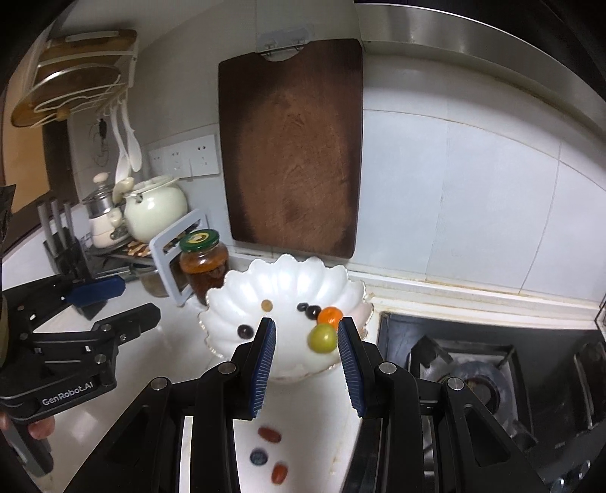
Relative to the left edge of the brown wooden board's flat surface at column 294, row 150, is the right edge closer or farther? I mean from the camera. closer
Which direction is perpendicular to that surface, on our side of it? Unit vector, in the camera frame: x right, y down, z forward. [-0.34, 0.45, -0.83]
